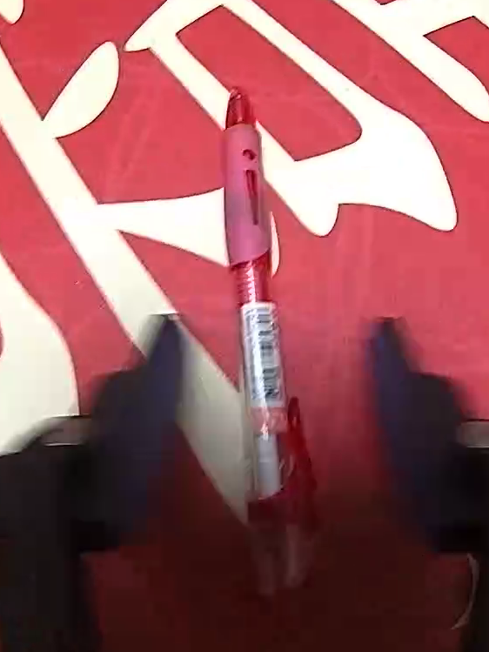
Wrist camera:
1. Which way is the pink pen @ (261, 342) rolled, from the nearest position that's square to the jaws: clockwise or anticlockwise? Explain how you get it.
Ends: upper (234, 90); lower (293, 591)
Axis, lower to upper (right, down, forward): (-0.10, -0.98, 0.19)
Fingers: (0.06, -0.48, 0.87)
Result: Anticlockwise
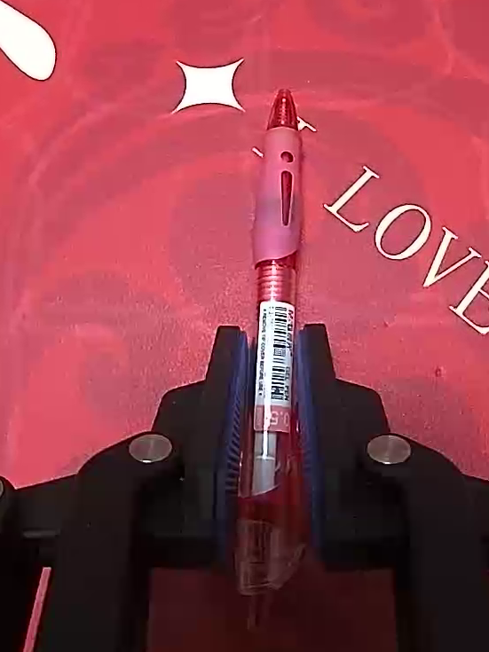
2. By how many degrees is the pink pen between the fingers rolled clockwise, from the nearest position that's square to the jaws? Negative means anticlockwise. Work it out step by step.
Ends: upper (281, 89); lower (268, 594)
Axis, lower to upper (right, down, forward): (0.04, -0.97, 0.26)
Fingers: (0.05, -0.47, 0.88)
Result: 2
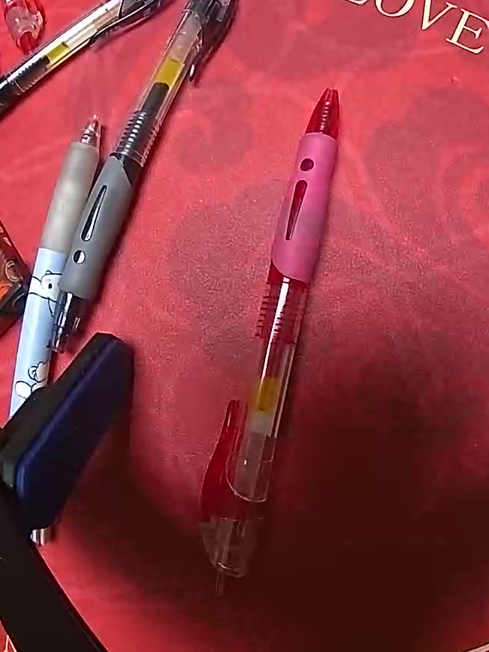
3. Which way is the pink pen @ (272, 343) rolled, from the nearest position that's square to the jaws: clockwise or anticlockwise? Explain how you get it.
Ends: upper (334, 90); lower (215, 592)
Axis, lower to upper (right, down, forward): (0.24, -0.97, 0.00)
Fingers: (0.15, -0.49, 0.86)
Result: Clockwise
